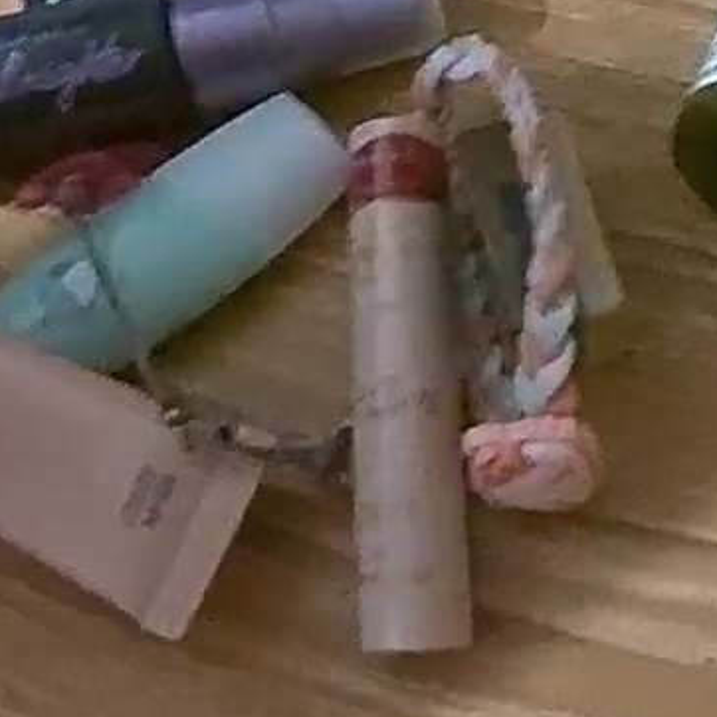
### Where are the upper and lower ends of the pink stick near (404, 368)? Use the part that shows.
(397, 76) and (415, 656)

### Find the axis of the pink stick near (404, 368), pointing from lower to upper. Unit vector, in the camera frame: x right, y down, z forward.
(0.00, -0.97, 0.24)

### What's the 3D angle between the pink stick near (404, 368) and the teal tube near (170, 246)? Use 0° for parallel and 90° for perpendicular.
49 degrees

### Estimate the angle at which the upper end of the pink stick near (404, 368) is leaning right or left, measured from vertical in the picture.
Left by 2 degrees

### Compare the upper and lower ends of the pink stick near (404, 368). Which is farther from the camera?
Upper

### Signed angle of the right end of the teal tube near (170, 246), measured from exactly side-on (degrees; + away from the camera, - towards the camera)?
2

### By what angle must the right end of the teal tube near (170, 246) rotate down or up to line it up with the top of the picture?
Turn it down by 37 degrees

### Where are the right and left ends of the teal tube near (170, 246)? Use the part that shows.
(329, 125) and (10, 362)

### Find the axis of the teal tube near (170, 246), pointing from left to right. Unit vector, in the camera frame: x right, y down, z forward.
(0.75, -0.65, 0.09)

